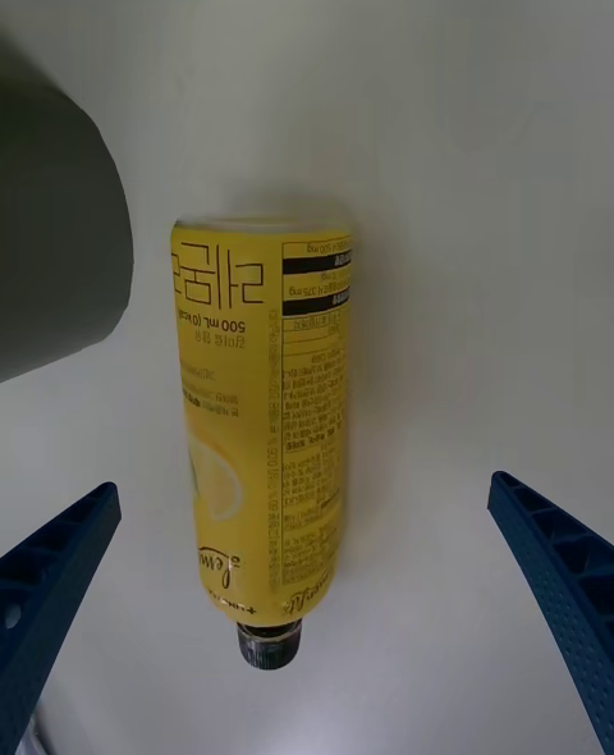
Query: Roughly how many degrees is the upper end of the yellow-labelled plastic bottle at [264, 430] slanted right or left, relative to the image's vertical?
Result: 1 degree left
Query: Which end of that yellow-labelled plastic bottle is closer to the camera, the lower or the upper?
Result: upper
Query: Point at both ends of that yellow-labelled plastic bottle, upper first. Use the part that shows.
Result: [262, 220] and [266, 669]
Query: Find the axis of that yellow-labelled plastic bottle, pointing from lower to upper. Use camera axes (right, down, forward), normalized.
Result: [0.02, -0.92, -0.38]
